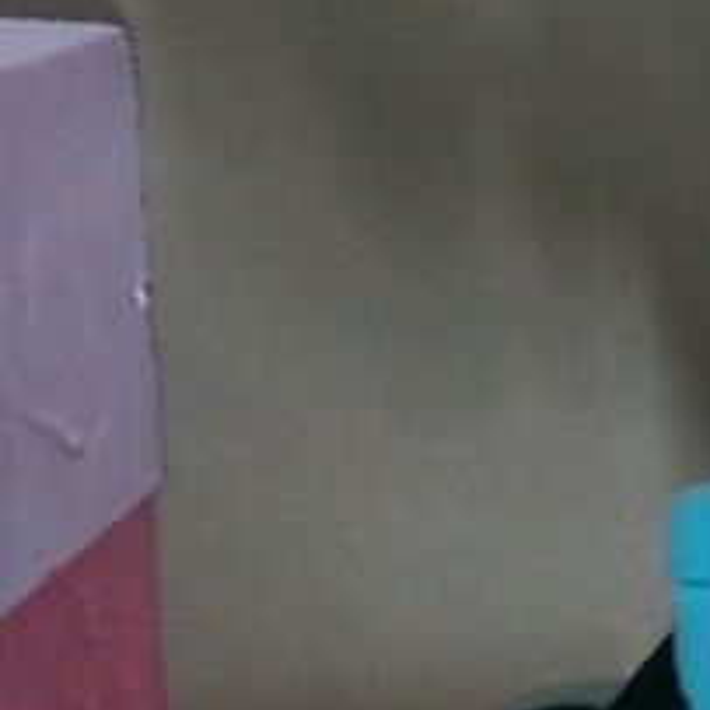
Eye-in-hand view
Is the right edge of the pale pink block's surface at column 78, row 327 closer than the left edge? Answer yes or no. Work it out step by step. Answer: Normal (right, down, forward): x=0.93, y=0.07, z=-0.35
Result: no
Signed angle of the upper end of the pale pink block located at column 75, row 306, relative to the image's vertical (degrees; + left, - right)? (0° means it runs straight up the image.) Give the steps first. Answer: Ends: upper column 71, row 25; lower column 78, row 596
Result: 1
